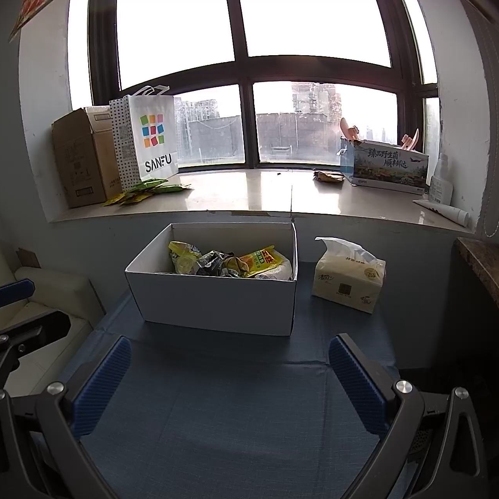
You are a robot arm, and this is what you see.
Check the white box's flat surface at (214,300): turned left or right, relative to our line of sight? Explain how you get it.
Normal (right, down, forward): [-0.14, 0.49, -0.86]
Result: left

